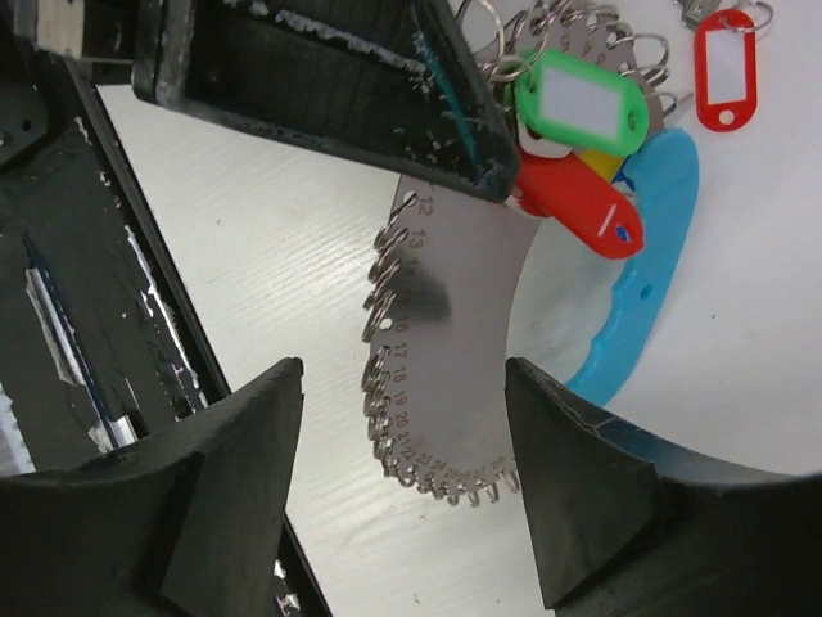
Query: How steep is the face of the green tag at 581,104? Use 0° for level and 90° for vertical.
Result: 36 deg.
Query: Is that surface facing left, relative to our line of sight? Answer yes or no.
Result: No.
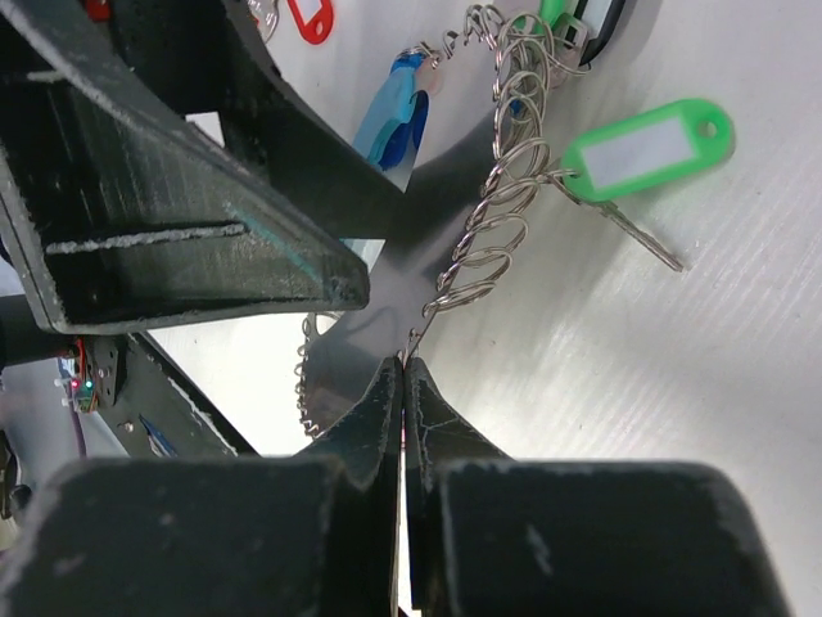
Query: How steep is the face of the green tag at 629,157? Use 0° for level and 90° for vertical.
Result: 6 deg.
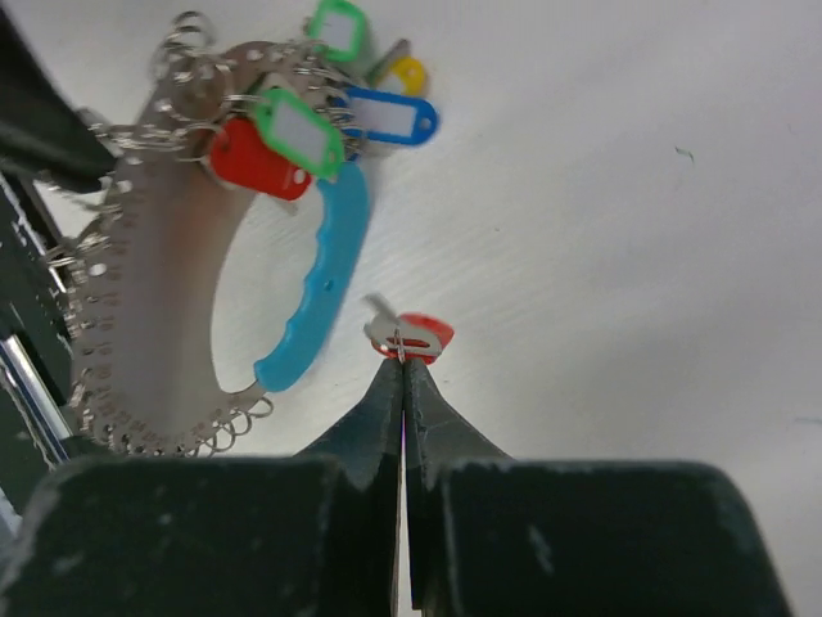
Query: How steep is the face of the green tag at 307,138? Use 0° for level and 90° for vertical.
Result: 62 deg.
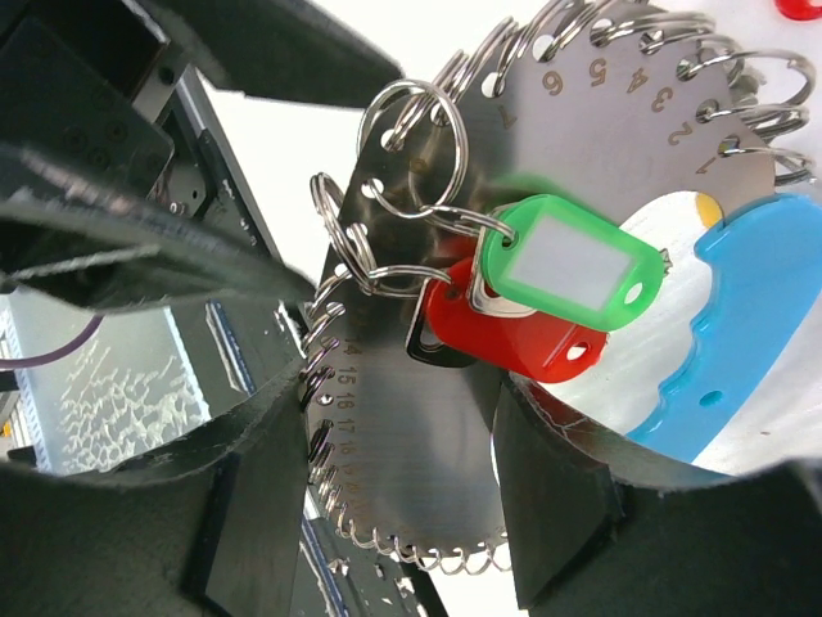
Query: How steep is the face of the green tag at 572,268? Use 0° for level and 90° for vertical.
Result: 52 deg.
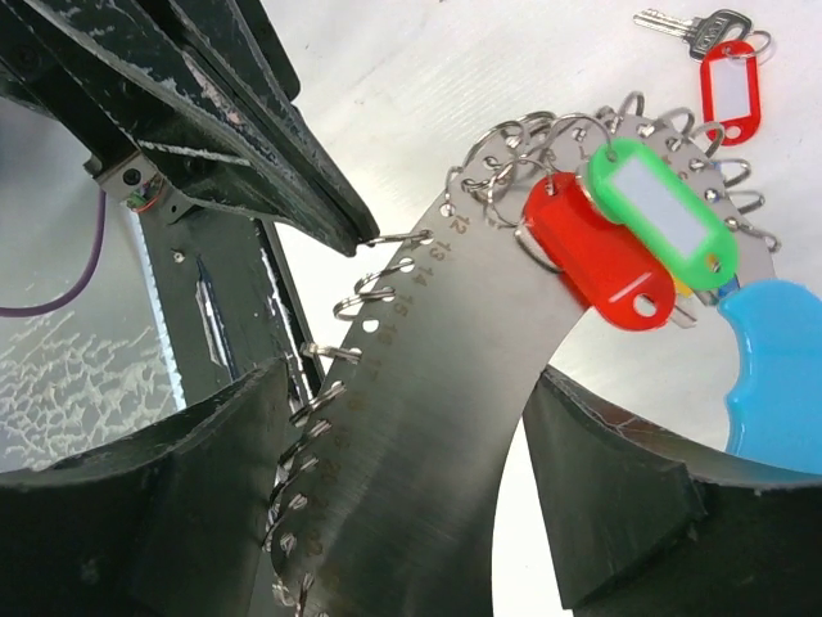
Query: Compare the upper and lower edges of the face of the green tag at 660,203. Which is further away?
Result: Upper.
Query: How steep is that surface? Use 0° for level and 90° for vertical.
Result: 27 deg.
